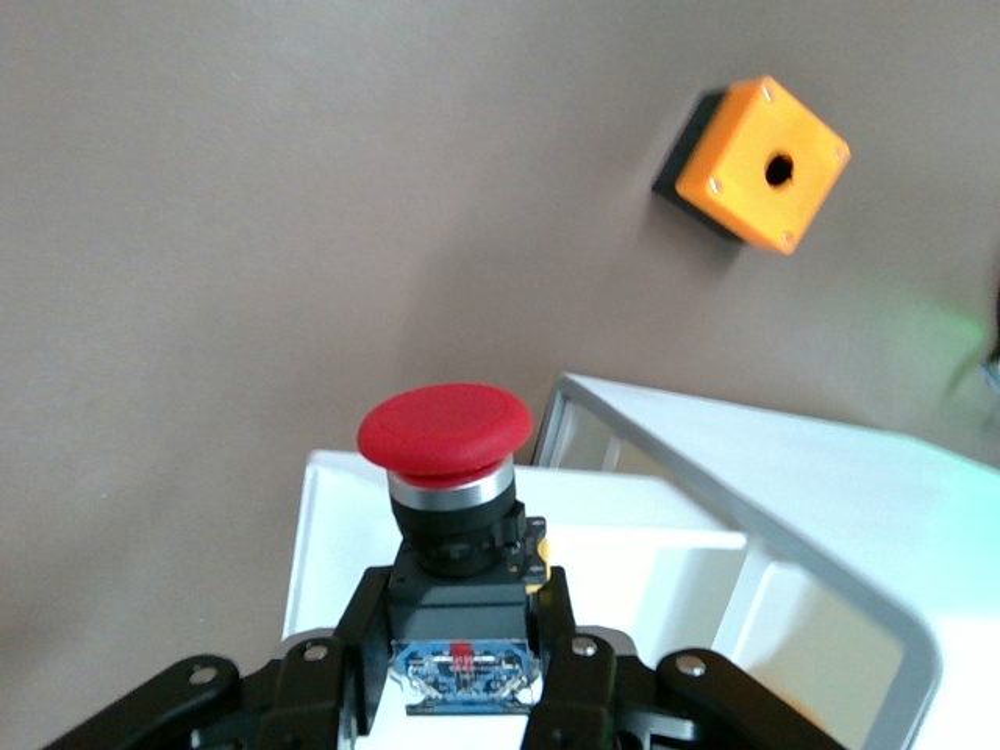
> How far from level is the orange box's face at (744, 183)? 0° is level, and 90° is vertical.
1 deg
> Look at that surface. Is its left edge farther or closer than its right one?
closer
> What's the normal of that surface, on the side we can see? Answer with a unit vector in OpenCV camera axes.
(0.28, 0.31, -0.91)
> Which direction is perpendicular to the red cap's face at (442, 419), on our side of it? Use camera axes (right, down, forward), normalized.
(-0.06, -0.90, -0.43)
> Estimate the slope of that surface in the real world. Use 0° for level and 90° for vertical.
85 deg
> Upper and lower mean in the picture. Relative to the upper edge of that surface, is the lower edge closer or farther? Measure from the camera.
closer
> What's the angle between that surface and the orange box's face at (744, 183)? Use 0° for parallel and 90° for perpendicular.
85 deg
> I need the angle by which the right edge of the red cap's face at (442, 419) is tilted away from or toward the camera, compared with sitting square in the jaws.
3 deg toward
